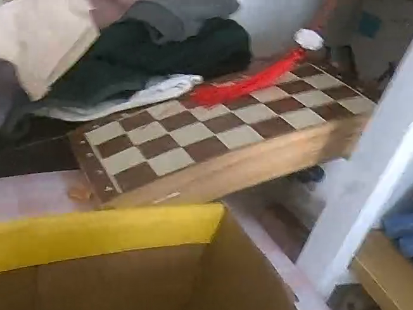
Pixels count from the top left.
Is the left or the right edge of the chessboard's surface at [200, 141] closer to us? right
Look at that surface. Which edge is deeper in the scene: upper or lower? upper
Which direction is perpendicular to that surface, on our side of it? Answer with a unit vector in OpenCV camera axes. (-0.13, -0.82, -0.56)
